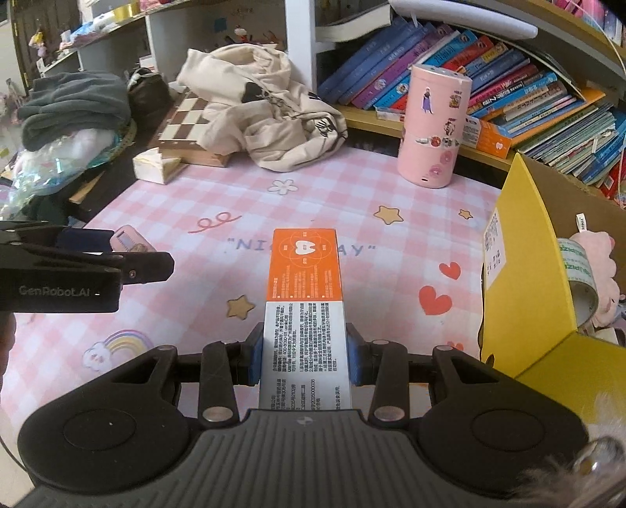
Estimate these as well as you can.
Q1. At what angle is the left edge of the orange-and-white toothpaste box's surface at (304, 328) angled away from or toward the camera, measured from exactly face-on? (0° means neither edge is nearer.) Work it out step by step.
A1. Normal (right, down, forward): x=0.02, y=-0.69, z=-0.72
Result: 0°

